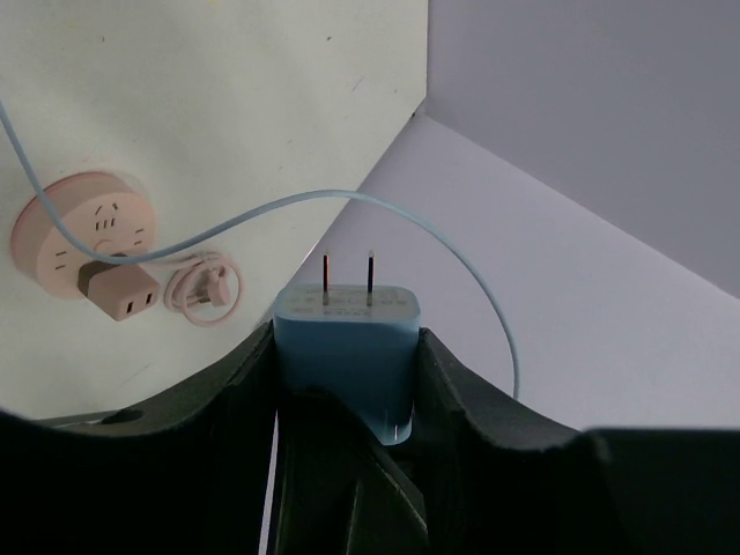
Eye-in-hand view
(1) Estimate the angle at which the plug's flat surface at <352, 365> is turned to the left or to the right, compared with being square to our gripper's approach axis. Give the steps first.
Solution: Normal (right, down, forward): x=0.03, y=0.31, z=-0.95
Fingers: x=0.01, y=-0.77, z=0.64
Result: 2 degrees right
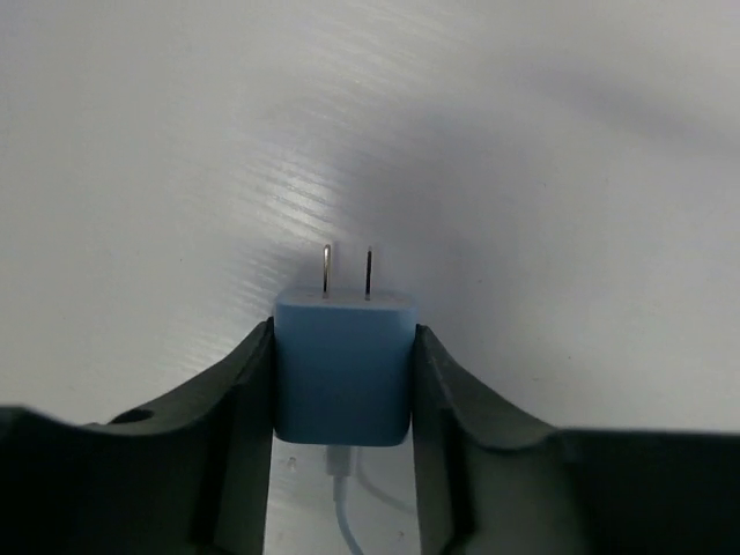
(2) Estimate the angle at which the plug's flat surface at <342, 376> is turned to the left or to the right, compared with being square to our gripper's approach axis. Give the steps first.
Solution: Normal (right, down, forward): x=0.04, y=0.09, z=-1.00
Fingers: x=0.01, y=-0.77, z=0.64
Result: 4 degrees right
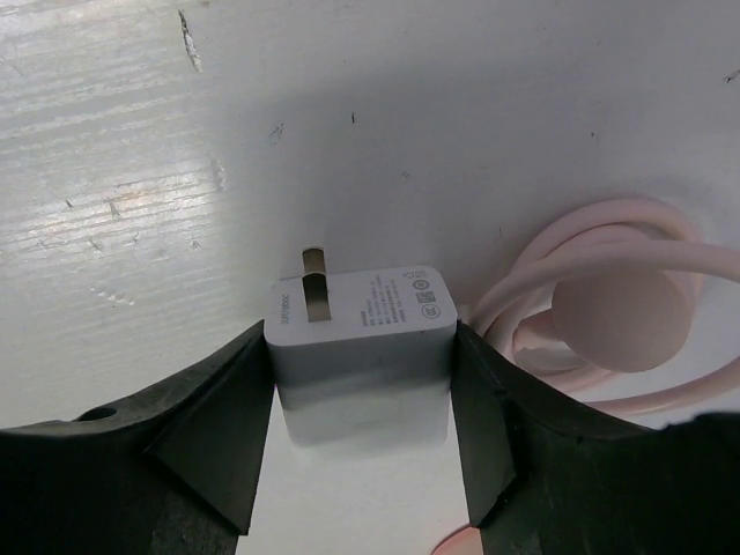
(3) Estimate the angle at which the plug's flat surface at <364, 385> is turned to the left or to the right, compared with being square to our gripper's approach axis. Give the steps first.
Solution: Normal (right, down, forward): x=0.10, y=0.55, z=-0.83
Fingers: x=0.02, y=-0.77, z=0.64
Result: 8 degrees right
